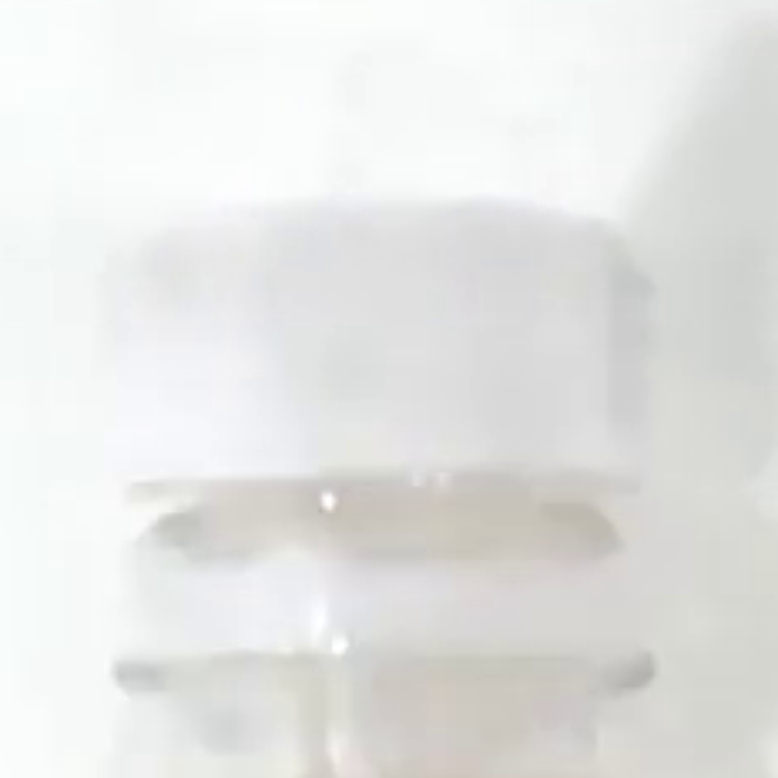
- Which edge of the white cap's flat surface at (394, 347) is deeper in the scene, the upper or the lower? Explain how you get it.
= Normal (right, down, forward): [-0.23, -0.19, -0.95]
Result: the upper edge
